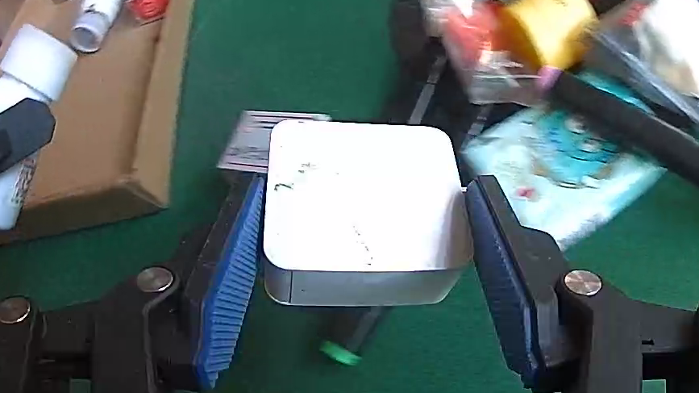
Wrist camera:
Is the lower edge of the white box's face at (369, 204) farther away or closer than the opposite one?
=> Closer.
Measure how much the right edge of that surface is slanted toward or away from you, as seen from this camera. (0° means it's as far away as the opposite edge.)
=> Away by 11 degrees.
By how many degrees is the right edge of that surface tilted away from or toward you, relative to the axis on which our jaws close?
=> Away by 9 degrees.
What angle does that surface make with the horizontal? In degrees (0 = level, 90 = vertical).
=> 27 degrees.
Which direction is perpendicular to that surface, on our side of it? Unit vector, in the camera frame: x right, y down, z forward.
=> x=0.13, y=-0.46, z=-0.88
